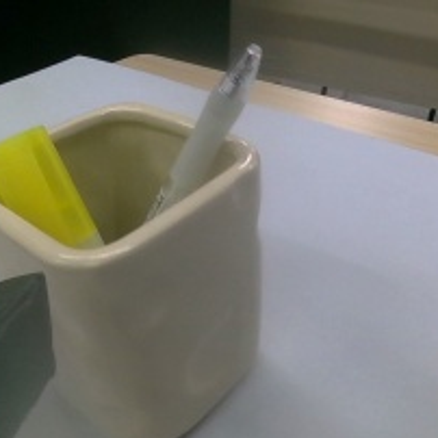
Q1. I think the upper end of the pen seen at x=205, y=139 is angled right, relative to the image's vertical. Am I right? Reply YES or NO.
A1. YES

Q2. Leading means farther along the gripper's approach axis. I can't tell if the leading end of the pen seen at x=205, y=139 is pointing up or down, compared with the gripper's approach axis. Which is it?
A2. down

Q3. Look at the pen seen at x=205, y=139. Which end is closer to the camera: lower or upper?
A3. upper

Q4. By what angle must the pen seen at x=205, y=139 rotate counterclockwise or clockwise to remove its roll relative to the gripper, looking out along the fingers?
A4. turn it counterclockwise by 32 deg

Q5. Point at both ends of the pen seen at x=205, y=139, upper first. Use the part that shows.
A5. x=260, y=48 and x=154, y=224

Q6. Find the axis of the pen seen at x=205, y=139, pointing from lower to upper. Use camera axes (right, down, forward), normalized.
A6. x=0.48, y=-0.68, z=-0.56

